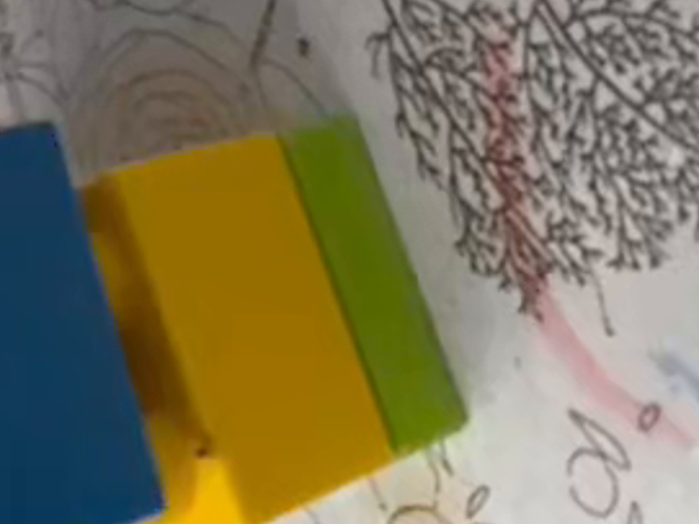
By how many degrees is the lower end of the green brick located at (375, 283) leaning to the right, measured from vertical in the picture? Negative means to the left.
21
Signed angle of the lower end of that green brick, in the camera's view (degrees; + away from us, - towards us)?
-3
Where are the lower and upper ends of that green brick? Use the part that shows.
(436, 444) and (313, 122)
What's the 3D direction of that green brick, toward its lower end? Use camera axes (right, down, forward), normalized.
(0.38, 0.92, -0.06)
